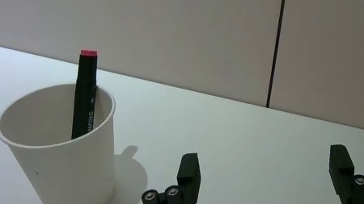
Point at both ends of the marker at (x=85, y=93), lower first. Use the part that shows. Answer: (x=81, y=138) and (x=89, y=50)
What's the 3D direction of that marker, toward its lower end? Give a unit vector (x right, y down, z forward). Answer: [-0.07, 0.99, 0.11]
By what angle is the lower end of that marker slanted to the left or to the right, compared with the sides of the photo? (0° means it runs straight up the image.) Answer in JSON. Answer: {"direction": "left", "degrees": 5}
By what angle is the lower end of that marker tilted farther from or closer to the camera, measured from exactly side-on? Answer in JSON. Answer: {"direction": "farther", "degrees": 6}
